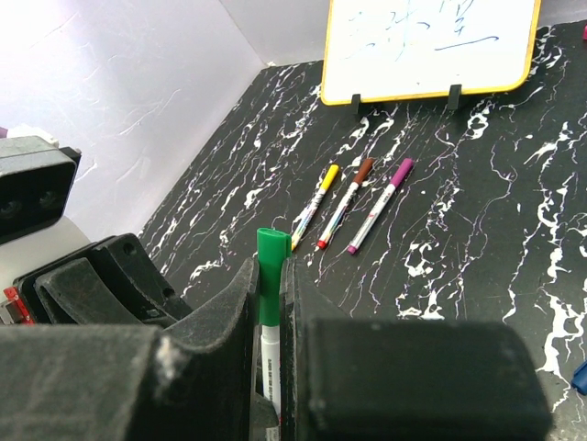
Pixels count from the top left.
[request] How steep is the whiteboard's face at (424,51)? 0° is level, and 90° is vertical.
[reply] 32°
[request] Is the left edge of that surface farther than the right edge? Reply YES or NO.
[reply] YES
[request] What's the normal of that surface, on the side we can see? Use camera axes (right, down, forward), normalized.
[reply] (-0.66, -0.03, -0.75)
